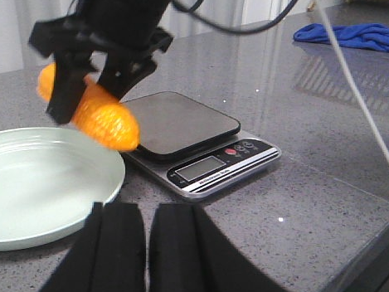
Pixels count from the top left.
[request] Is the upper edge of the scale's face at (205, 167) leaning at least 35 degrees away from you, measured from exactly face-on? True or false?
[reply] true
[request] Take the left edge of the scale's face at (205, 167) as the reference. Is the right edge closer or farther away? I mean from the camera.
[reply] farther away
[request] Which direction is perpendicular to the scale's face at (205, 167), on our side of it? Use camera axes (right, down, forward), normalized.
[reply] (0.08, -0.85, -0.52)
